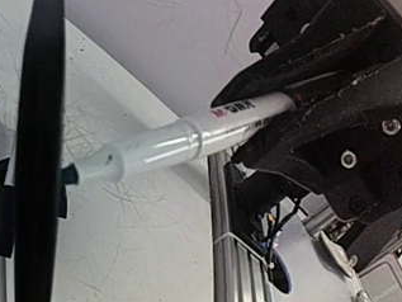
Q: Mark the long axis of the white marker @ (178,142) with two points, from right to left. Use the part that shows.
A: (293,101) and (62,179)
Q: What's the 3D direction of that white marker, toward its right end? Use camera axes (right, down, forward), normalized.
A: (0.71, -0.25, 0.66)
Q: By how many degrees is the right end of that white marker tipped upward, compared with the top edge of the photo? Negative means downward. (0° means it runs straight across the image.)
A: 19
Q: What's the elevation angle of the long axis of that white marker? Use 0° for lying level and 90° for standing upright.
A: 27 degrees
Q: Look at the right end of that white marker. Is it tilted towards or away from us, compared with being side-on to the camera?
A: away
